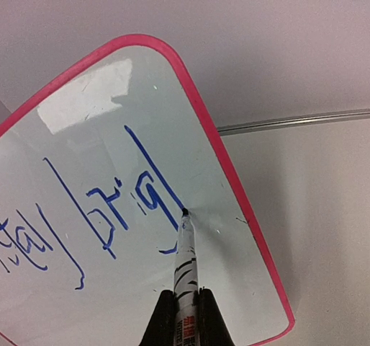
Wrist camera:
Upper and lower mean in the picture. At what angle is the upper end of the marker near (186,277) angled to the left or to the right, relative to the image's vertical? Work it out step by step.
Ends: upper (186,208); lower (186,345)
Result: 0 degrees

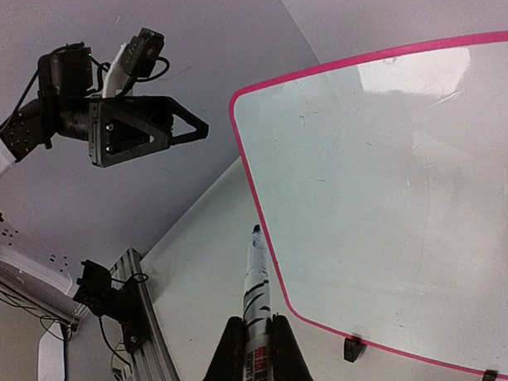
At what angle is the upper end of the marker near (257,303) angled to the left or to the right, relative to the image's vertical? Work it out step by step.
Ends: upper (259,225); lower (256,380)
Result: 1 degree right

